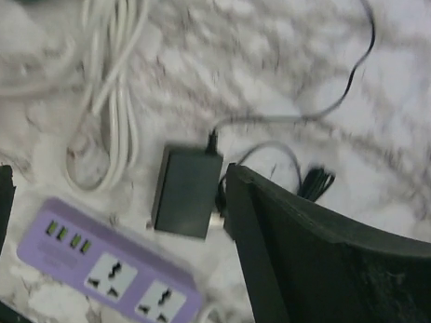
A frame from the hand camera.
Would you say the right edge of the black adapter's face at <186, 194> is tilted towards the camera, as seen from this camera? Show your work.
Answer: Normal (right, down, forward): (0.25, 0.25, -0.94)
Result: no
